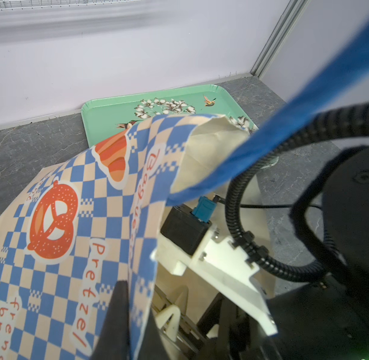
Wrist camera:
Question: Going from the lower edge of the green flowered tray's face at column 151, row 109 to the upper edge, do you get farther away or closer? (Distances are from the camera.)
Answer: Farther away.

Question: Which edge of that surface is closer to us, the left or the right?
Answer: Left.

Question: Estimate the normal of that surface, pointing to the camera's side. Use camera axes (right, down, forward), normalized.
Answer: x=0.30, y=-0.54, z=-0.78

